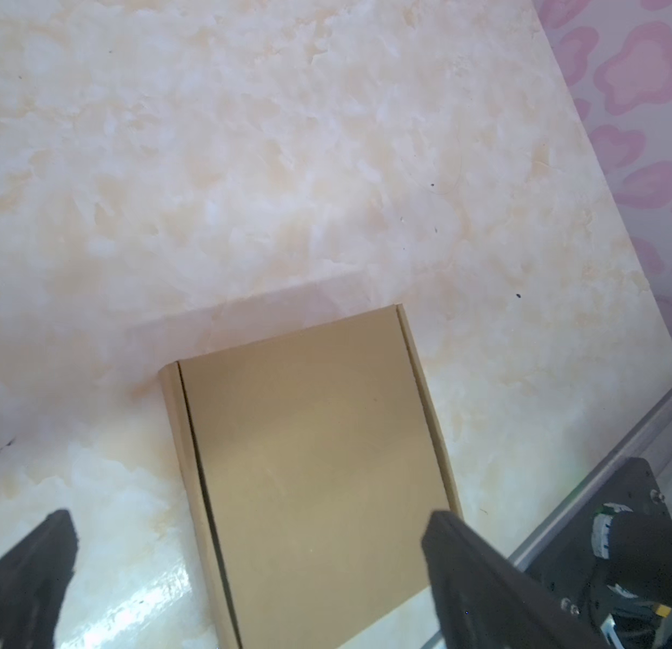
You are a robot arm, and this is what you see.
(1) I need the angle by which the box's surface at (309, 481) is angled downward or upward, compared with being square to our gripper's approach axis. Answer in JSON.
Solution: {"direction": "up", "degrees": 37}
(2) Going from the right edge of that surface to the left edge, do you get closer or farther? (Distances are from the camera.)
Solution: closer
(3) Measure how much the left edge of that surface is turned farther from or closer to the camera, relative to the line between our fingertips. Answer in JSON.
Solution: {"direction": "closer", "degrees": 21}
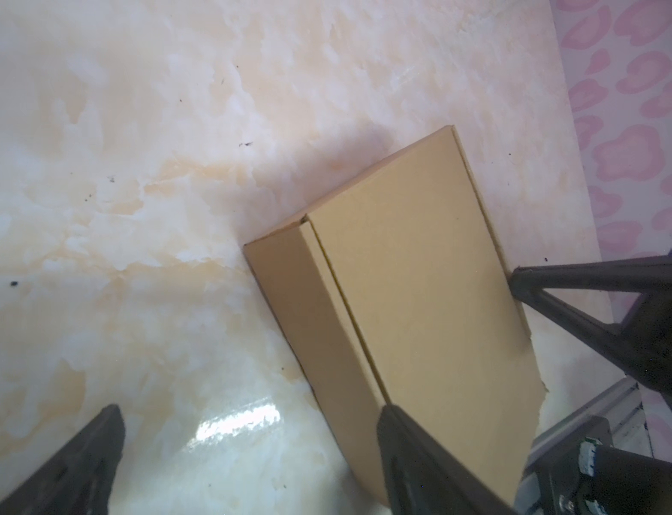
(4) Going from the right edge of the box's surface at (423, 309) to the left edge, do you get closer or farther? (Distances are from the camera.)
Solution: closer
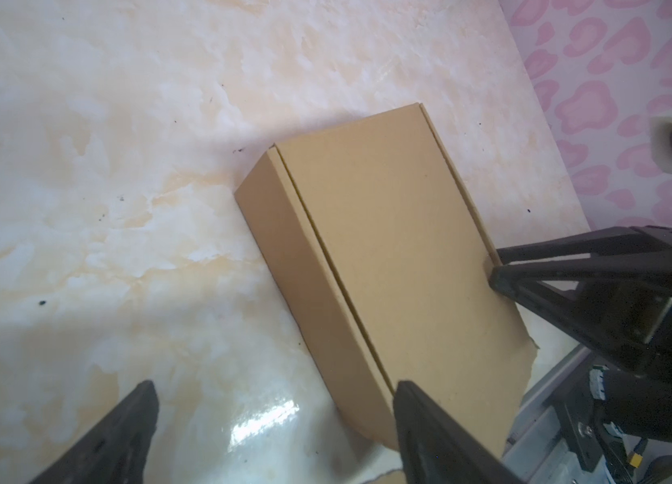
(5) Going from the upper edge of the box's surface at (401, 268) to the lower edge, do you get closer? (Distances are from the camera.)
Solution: yes
